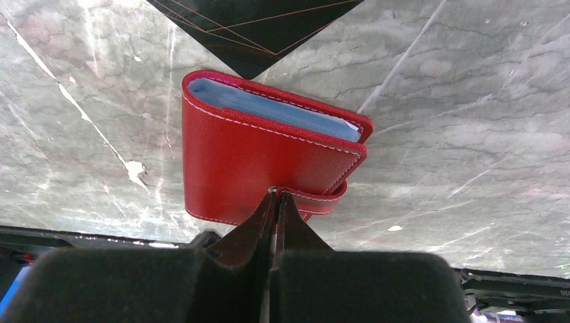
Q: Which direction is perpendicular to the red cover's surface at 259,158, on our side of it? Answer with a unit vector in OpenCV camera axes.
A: (-0.10, 0.79, -0.60)
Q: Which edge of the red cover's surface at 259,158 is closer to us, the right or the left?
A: the right edge
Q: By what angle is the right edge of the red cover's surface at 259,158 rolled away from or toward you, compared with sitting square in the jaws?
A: toward me by 5°
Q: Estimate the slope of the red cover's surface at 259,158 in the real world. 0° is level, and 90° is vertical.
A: 2°
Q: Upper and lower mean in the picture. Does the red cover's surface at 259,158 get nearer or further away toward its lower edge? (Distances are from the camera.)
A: further away
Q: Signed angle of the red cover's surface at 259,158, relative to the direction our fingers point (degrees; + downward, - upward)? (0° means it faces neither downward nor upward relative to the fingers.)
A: 2
